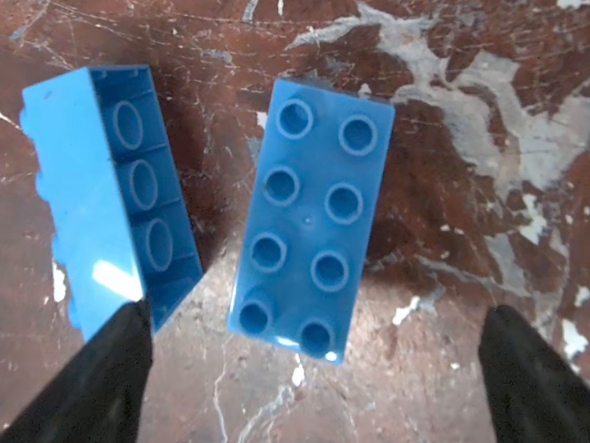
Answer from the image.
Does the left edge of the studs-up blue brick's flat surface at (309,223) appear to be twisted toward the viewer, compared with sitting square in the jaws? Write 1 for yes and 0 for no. 0
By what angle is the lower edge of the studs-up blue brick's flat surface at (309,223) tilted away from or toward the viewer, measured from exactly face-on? 15° away from the viewer
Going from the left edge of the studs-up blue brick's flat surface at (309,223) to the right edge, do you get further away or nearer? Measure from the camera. nearer
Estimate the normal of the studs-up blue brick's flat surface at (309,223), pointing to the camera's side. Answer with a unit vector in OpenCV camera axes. (-0.19, 0.26, -0.95)
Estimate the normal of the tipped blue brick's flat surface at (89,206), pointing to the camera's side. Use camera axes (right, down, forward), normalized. (-0.17, 0.30, -0.94)
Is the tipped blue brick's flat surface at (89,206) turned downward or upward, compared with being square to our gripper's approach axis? upward
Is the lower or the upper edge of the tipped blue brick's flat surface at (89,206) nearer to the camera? the upper edge
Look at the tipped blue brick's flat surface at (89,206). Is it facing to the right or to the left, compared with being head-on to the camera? to the left
